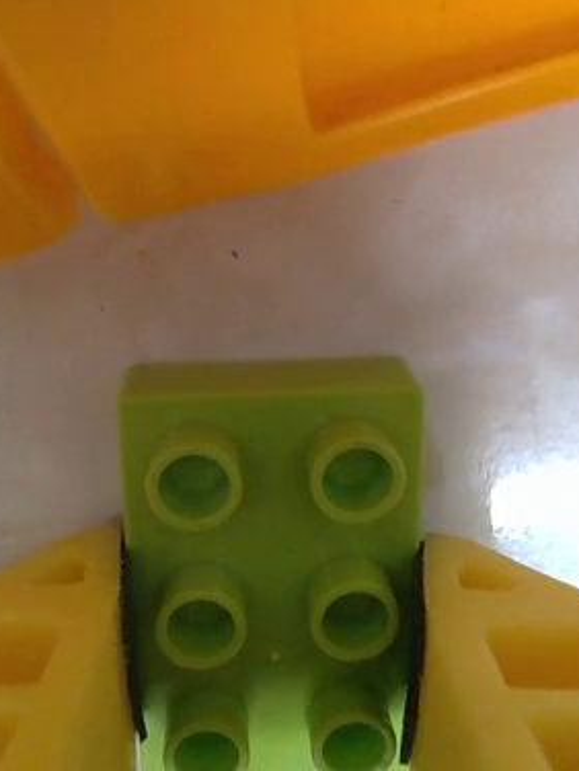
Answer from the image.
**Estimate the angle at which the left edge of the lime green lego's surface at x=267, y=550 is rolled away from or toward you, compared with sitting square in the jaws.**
1 deg toward me

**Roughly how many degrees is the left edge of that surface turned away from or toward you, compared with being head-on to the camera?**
1 deg toward me

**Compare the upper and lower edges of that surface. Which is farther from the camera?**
The lower edge

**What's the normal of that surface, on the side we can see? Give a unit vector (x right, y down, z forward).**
x=0.04, y=0.31, z=-0.95

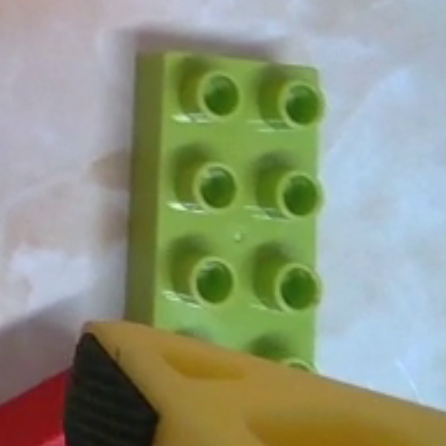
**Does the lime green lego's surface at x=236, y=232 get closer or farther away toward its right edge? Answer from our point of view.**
Farther away

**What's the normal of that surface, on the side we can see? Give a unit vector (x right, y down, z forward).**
x=0.56, y=0.10, z=-0.83

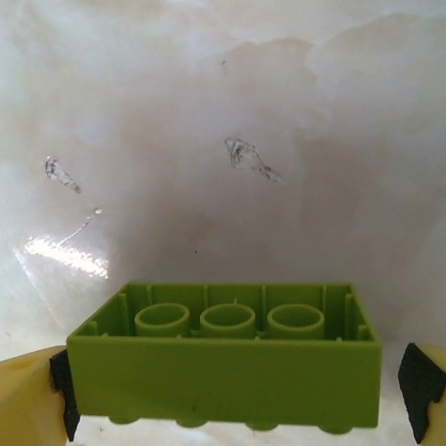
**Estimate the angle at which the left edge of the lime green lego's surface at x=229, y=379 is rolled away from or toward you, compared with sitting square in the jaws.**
6 deg away from me

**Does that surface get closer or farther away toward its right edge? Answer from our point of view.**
Closer

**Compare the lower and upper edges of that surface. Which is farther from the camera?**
The lower edge

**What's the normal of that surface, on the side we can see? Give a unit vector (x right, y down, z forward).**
x=-0.15, y=0.19, z=-0.97

